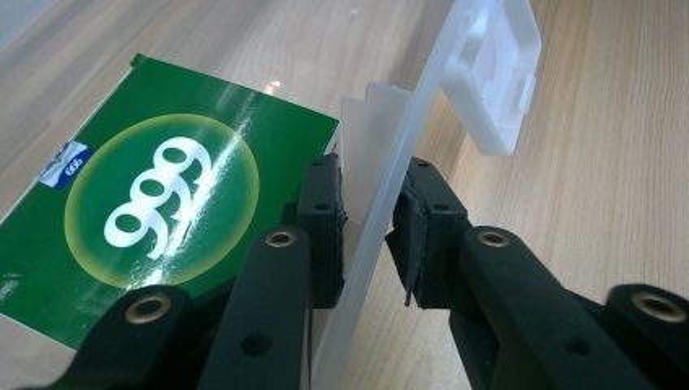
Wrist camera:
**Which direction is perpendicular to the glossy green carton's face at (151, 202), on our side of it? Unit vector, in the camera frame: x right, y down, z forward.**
(0.03, -0.39, -0.92)

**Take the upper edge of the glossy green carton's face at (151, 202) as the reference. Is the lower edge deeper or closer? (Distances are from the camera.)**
Closer

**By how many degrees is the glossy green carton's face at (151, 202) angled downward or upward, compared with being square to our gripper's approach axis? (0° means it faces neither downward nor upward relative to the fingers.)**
40 degrees upward

